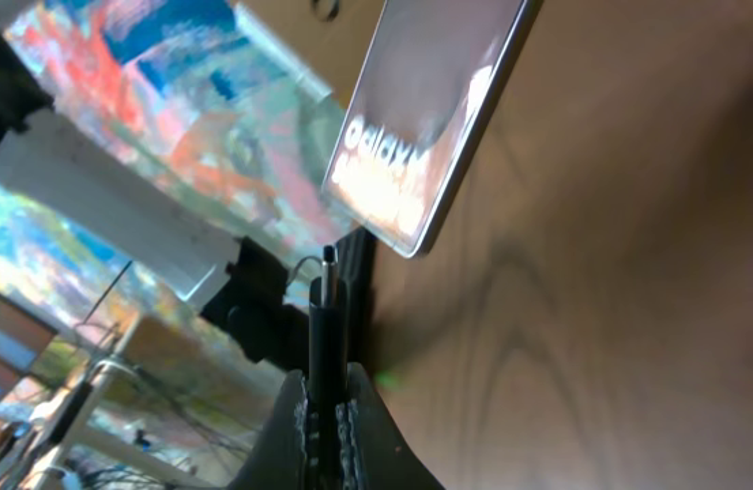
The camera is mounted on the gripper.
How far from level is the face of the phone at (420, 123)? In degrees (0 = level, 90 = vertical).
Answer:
29°.
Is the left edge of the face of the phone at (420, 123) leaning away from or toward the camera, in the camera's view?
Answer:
Away.
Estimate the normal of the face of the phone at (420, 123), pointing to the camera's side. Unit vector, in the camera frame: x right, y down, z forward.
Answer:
x=-0.72, y=-0.12, z=-0.68
